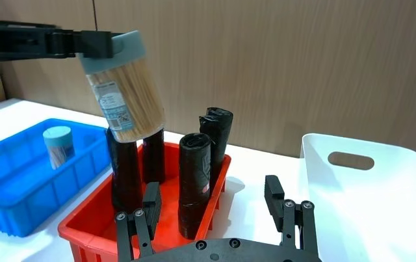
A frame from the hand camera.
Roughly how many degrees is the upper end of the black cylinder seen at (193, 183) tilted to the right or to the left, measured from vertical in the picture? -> 2 degrees right.
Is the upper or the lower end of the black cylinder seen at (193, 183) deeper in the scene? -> Lower.
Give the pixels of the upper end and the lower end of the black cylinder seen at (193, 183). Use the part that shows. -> (194, 133) and (191, 239)
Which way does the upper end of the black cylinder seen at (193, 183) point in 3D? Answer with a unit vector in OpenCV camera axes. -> [0.05, -0.88, -0.47]
